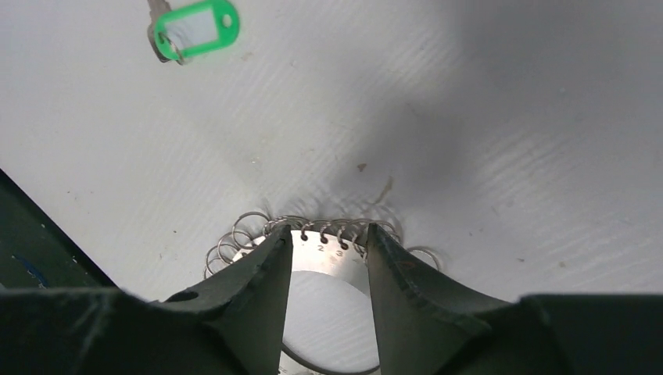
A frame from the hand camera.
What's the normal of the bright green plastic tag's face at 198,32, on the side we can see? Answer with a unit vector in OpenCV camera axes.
(-0.35, 0.30, -0.89)
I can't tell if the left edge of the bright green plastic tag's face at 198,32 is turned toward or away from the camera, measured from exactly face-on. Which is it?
Away from the camera.
